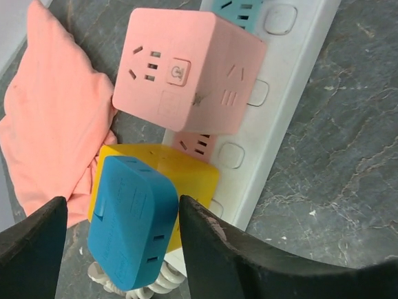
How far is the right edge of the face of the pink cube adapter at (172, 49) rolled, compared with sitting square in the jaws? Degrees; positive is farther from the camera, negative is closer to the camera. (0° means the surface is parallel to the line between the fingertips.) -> -45
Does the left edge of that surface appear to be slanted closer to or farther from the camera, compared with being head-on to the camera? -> Farther.
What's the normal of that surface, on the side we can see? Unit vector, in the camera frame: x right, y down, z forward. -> x=-0.52, y=0.04, z=-0.85
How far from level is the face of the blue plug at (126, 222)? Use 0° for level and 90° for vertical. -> 9°.
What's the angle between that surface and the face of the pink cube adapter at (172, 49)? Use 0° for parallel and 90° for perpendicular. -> 10°.
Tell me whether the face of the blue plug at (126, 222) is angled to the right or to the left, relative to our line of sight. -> Left.
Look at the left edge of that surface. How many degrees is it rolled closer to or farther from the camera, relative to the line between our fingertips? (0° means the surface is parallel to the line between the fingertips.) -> 53° farther.
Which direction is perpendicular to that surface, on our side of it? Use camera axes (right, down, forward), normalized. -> x=-0.64, y=-0.05, z=-0.77
